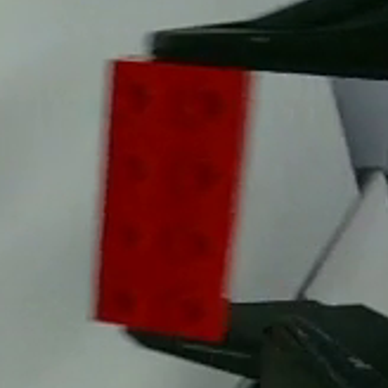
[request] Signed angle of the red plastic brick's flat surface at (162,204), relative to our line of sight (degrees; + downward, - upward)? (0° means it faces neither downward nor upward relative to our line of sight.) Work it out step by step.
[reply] Normal (right, down, forward): [-0.05, 0.20, -0.98]
Result: 12
